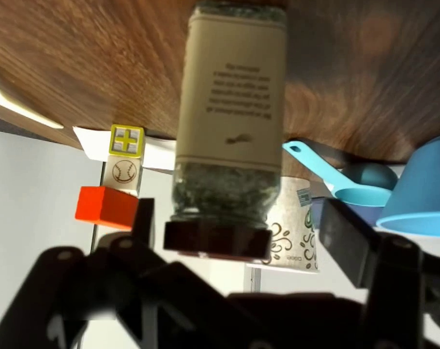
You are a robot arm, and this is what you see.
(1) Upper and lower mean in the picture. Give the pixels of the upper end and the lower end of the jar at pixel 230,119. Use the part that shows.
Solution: 240,2 and 221,226
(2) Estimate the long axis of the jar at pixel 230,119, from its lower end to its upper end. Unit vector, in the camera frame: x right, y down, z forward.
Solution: [0.08, -0.97, 0.23]
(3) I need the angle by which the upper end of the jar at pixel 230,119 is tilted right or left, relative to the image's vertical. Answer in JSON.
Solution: {"direction": "right", "degrees": 5}
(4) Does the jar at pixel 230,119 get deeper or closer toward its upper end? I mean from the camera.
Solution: Deeper
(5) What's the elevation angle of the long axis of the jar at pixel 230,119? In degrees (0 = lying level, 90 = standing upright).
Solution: 89 degrees
